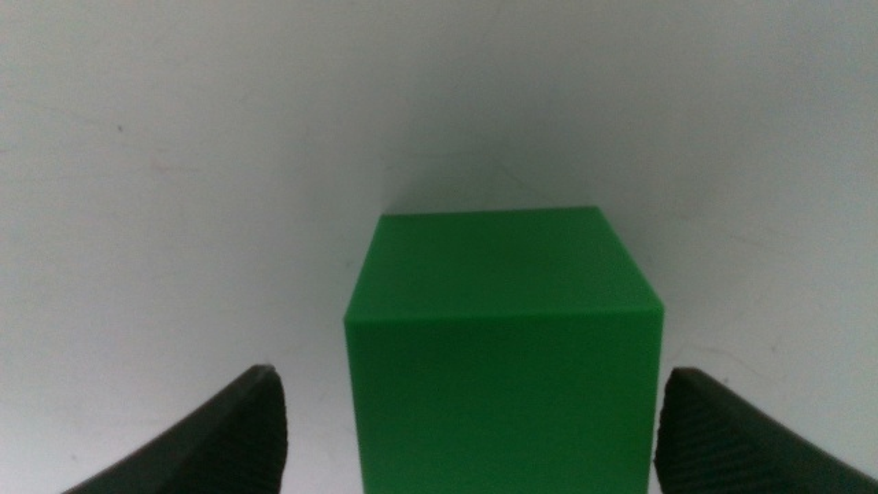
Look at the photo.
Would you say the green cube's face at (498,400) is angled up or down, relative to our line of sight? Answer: Down
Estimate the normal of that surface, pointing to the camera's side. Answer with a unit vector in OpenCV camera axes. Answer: x=0.01, y=0.34, z=-0.94
